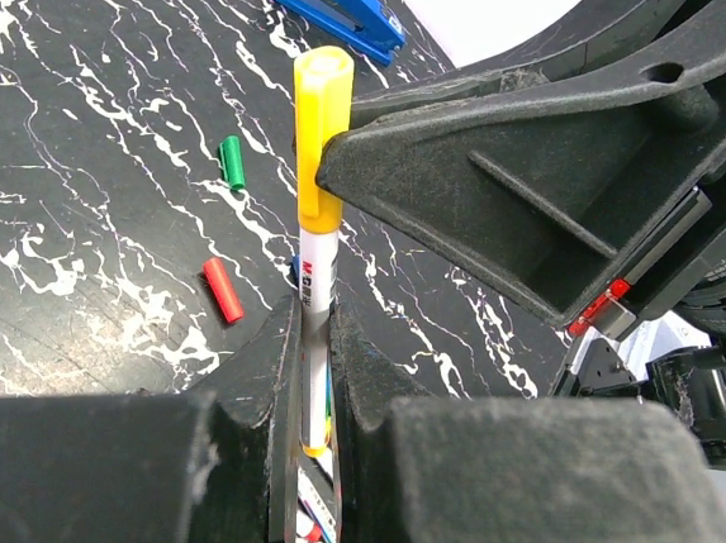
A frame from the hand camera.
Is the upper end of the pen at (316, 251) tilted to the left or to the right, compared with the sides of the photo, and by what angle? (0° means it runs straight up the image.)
To the right by 1 deg
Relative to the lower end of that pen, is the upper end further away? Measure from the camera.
No
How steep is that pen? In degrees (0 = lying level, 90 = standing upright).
52 deg
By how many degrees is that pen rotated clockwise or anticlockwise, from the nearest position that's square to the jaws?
Clockwise by 1 deg
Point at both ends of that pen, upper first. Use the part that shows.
(319, 46) and (314, 456)
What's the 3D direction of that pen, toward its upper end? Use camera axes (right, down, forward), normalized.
x=0.07, y=-0.77, z=-0.63
